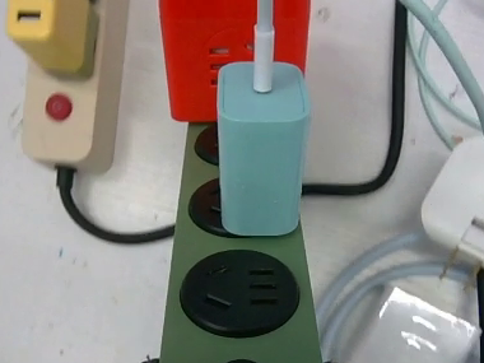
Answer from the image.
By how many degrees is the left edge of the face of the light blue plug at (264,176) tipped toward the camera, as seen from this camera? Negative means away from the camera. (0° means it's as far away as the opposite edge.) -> 2
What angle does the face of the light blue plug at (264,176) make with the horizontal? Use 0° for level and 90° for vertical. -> 40 degrees
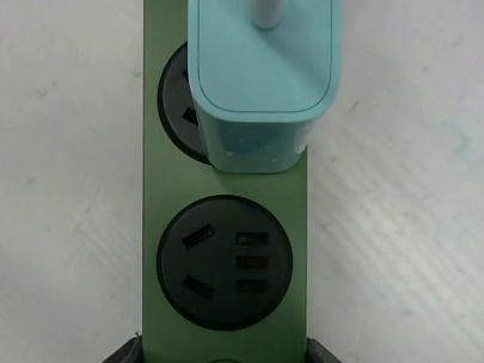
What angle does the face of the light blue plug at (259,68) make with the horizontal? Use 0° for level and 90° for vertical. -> 5 degrees
